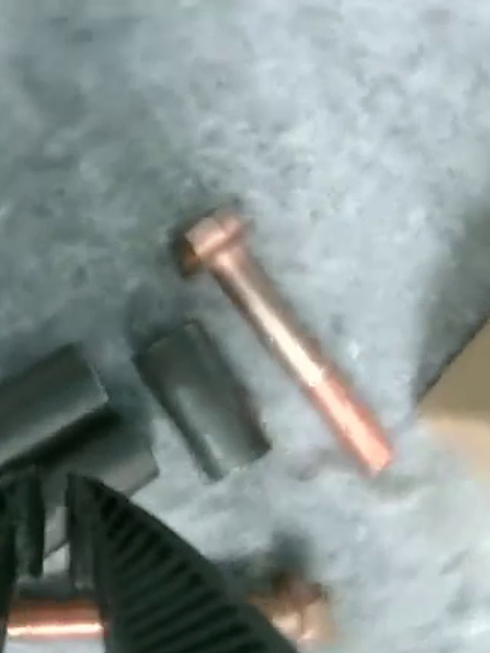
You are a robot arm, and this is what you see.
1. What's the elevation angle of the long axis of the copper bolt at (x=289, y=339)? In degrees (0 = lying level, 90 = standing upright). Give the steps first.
Ends: upper (x=198, y=218); lower (x=386, y=467)
Axis, lower to upper (right, down, forward): (-0.58, -0.78, -0.23)
Up: (0.35, -0.06, -0.93)
Result: 3°.
